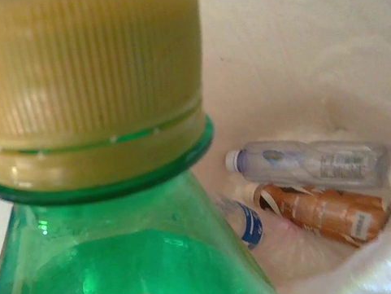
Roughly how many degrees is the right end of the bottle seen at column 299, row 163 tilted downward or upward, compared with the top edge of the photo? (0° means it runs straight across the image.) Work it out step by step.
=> Ends: right column 389, row 168; left column 226, row 159
Result: Down by 3 deg
